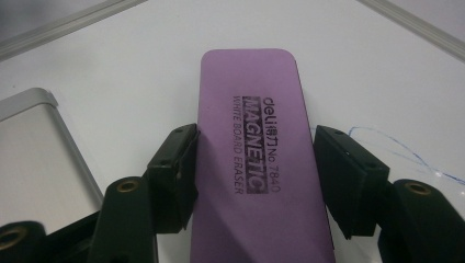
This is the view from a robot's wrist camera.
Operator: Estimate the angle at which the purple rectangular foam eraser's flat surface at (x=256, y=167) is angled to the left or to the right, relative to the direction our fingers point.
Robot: 2° left
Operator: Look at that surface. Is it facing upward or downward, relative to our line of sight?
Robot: up
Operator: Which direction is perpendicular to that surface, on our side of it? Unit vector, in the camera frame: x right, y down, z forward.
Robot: [-0.01, -0.46, -0.89]
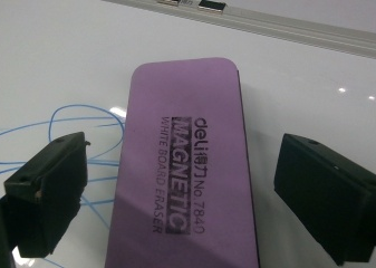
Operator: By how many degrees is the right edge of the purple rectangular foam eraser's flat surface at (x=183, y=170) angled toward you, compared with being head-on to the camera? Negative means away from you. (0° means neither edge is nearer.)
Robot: 5
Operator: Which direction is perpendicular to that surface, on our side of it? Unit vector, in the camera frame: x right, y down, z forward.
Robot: [-0.07, -0.45, -0.89]
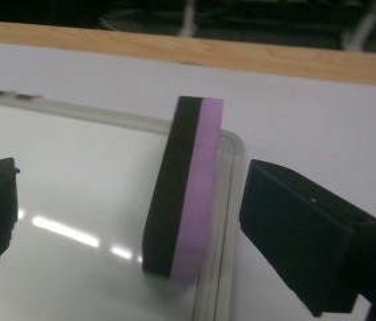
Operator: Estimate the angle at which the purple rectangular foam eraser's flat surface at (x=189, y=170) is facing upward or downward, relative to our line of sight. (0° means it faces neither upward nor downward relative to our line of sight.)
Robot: 39° up
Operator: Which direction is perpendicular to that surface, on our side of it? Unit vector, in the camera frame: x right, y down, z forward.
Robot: [0.12, -0.65, -0.75]
